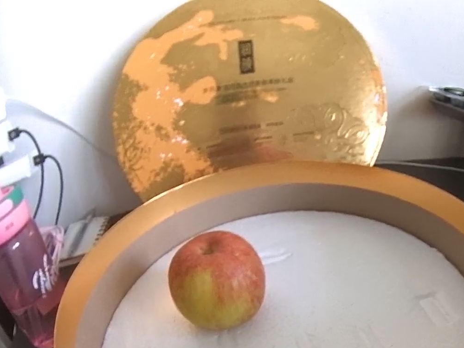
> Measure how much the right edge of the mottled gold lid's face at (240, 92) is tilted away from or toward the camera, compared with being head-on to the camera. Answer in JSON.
{"direction": "none", "degrees": 0}
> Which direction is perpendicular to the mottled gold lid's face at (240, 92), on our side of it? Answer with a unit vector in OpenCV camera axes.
x=-0.01, y=0.00, z=-1.00
